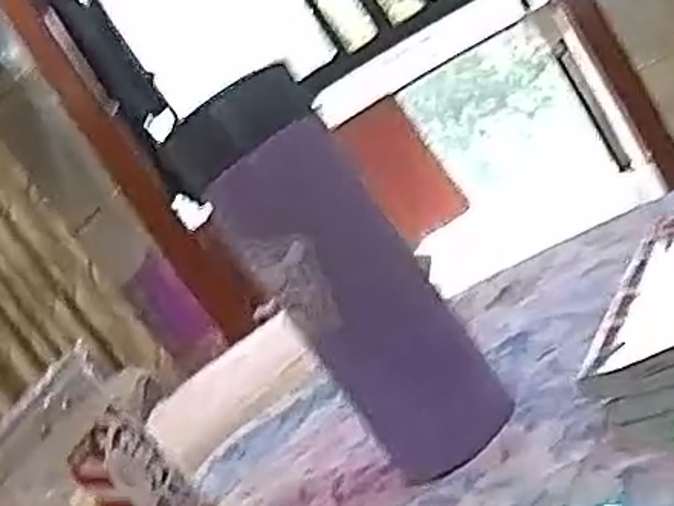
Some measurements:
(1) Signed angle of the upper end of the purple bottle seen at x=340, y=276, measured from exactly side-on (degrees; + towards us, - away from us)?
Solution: 4
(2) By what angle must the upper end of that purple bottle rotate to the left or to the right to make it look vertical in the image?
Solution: turn it 35 degrees to the right
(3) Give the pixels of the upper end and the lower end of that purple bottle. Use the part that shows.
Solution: x=215, y=93 and x=469, y=462
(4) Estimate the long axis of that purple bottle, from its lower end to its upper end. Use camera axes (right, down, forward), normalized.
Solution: (-0.57, -0.82, -0.04)
